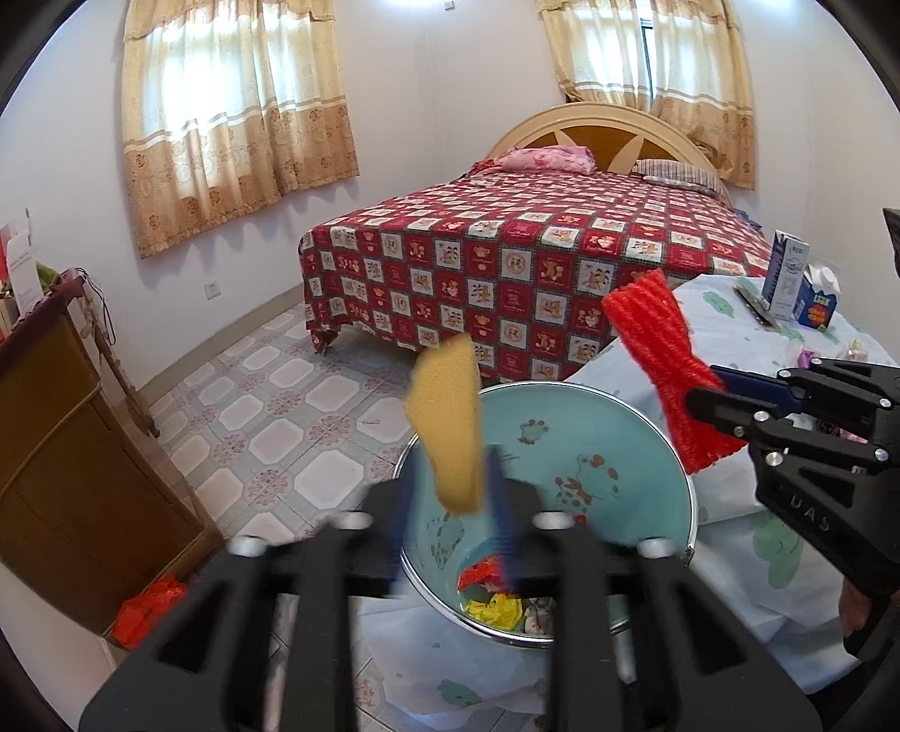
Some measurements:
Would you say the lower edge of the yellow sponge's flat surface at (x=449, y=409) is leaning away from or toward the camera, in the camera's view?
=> Toward
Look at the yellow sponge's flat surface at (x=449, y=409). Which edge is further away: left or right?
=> Left
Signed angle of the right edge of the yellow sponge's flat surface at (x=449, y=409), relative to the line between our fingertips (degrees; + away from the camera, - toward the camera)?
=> -11
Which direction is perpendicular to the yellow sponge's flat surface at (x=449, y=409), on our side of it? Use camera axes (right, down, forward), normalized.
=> (-0.18, -0.67, -0.72)
